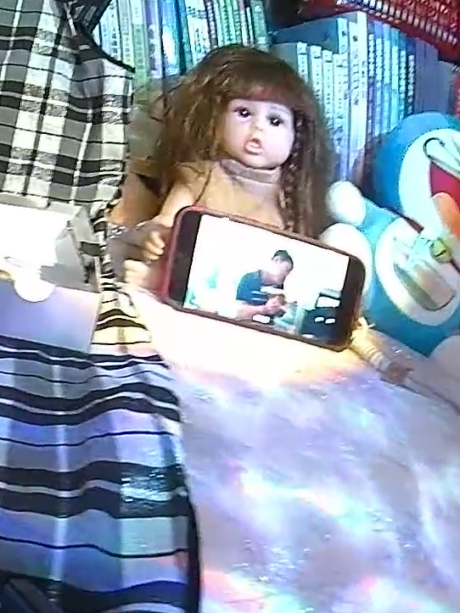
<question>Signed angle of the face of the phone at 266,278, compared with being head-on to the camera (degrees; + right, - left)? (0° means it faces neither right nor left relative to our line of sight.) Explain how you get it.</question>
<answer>Normal (right, down, forward): [0.27, 0.15, -0.95]
Result: 19</answer>
